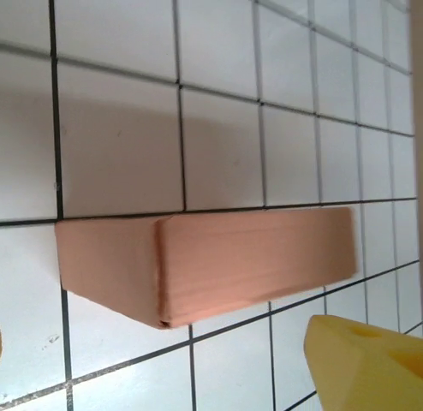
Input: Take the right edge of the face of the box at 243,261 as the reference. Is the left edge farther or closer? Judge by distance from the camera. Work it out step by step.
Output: Normal (right, down, forward): x=0.70, y=-0.05, z=-0.71
Result: Closer
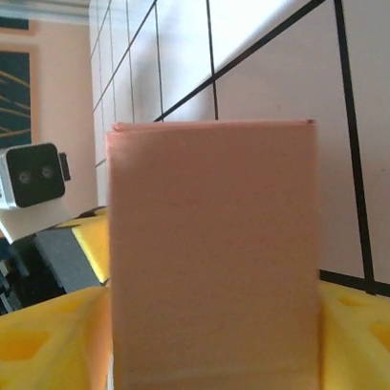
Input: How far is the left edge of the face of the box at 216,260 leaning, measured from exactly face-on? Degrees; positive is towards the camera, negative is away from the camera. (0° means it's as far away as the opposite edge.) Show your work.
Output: Normal (right, down, forward): x=0.01, y=0.10, z=-0.99
Result: 4
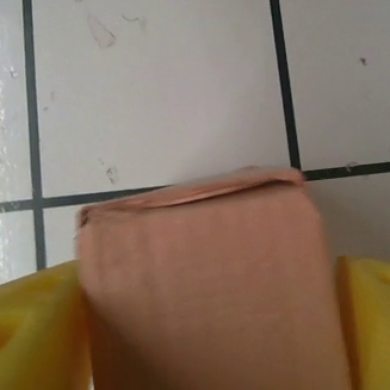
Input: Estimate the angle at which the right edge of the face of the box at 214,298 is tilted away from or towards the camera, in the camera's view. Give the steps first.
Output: Normal (right, down, forward): x=-0.07, y=0.03, z=-1.00
Result: 2 degrees towards the camera
